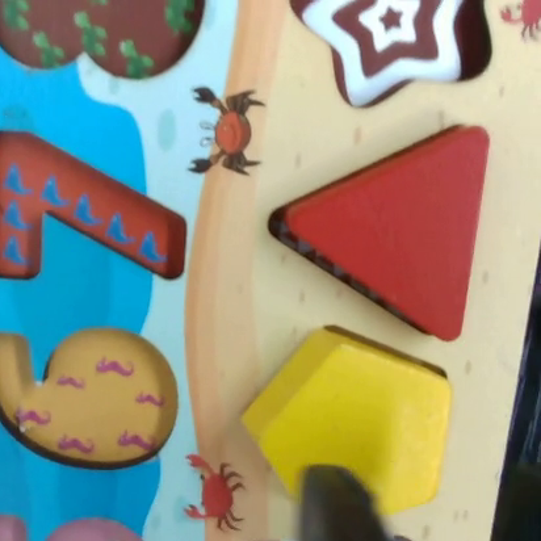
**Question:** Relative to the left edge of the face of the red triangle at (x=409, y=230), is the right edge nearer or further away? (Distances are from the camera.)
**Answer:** further away

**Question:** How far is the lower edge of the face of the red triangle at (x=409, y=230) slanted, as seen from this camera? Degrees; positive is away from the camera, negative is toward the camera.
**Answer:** 4

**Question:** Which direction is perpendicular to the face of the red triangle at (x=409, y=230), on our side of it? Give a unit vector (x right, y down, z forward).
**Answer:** (0.08, 0.11, -0.99)

